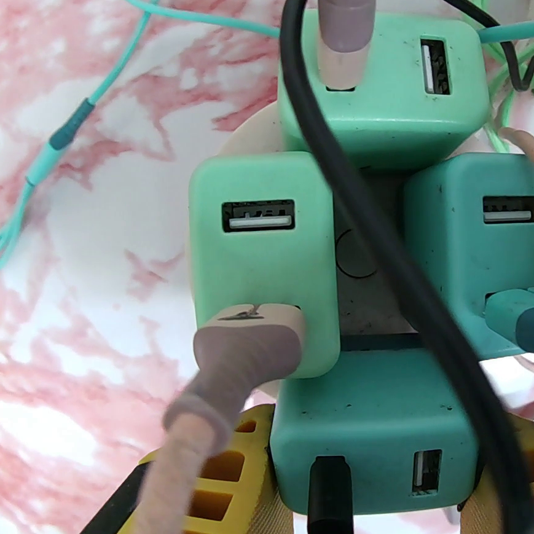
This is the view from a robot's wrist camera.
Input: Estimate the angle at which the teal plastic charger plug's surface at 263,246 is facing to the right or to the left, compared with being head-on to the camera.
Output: left by 14°
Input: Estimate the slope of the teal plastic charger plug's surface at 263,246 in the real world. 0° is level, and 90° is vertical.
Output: 13°
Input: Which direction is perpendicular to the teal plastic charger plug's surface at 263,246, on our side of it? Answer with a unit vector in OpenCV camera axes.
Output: (-0.23, 0.03, -0.97)
